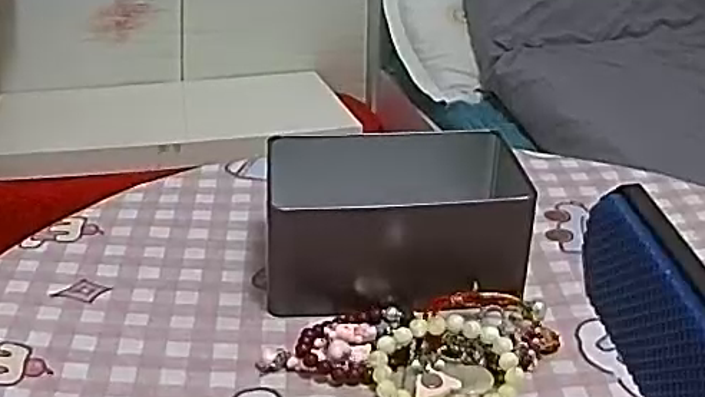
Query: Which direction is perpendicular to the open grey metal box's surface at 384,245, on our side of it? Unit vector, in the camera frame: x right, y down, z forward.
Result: x=0.09, y=0.44, z=-0.89
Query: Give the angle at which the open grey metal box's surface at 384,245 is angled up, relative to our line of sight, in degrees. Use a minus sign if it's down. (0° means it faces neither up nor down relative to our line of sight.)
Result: -29
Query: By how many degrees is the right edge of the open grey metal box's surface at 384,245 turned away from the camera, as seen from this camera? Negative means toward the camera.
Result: 8
